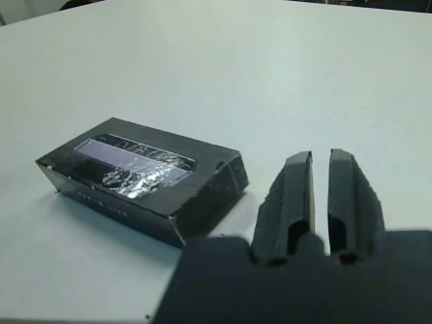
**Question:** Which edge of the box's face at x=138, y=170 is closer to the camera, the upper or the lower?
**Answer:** lower

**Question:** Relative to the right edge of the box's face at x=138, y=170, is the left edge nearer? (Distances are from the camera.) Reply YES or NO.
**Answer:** NO

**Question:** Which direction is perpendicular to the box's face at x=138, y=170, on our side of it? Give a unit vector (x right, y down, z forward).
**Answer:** [-0.26, -0.75, -0.61]

